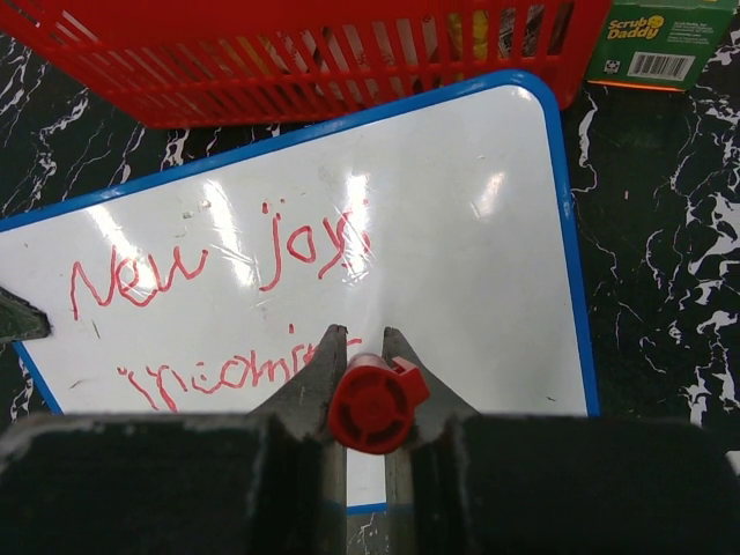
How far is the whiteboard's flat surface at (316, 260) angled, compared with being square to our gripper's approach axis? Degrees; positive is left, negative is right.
9

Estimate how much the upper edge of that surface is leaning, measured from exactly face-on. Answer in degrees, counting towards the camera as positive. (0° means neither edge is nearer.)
17

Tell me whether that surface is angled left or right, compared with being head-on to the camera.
Left

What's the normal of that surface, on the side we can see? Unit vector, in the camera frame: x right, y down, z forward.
(-0.15, 0.32, -0.94)

